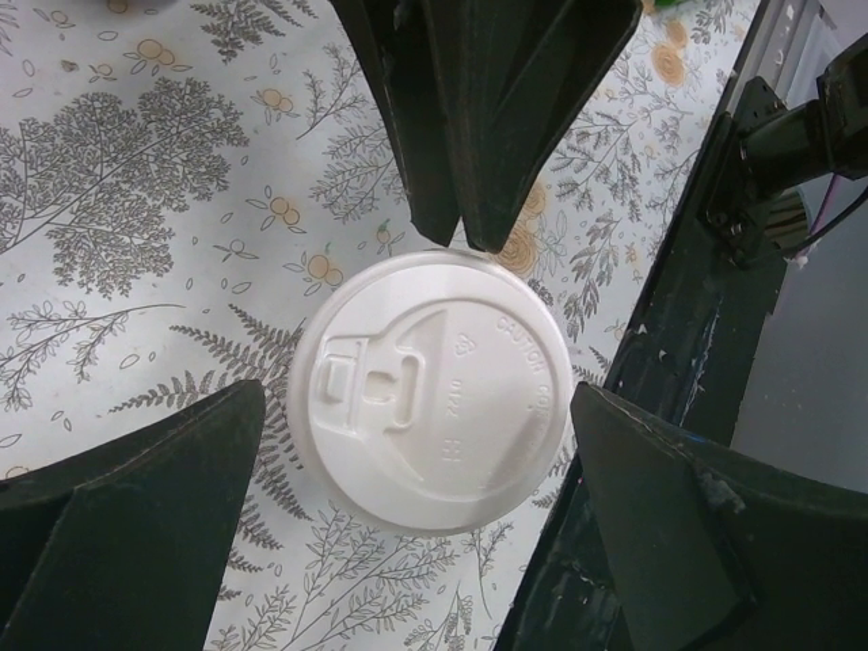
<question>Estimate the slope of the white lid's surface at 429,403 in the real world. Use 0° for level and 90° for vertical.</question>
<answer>16 degrees</answer>
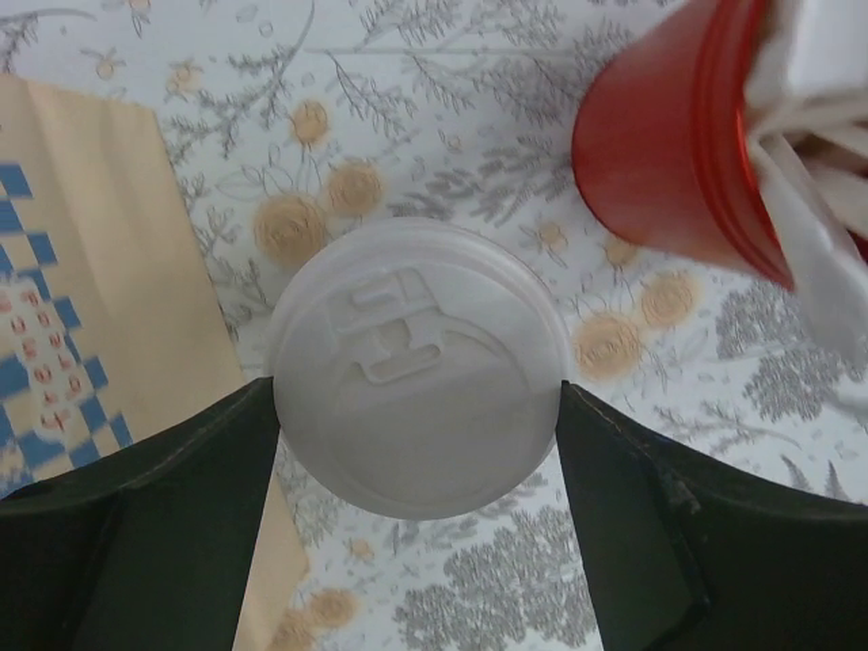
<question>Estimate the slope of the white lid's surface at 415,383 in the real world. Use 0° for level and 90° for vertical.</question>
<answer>3 degrees</answer>
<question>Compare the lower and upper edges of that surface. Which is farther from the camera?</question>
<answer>the lower edge</answer>
